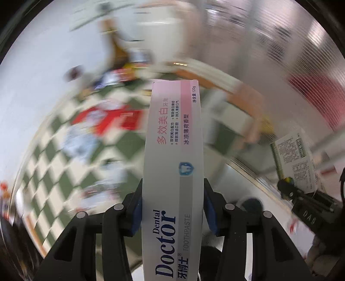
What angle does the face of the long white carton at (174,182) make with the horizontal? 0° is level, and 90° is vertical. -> 4 degrees.
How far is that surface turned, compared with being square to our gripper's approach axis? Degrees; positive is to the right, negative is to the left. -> -8
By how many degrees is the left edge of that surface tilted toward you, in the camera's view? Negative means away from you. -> -5
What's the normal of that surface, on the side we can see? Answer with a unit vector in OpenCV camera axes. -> (-0.11, -0.34, -0.93)
